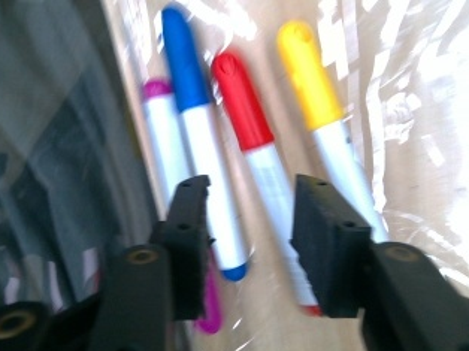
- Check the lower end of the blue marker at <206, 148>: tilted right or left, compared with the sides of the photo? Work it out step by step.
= Ends: lower <240, 279>; upper <169, 6>
Result: Right.
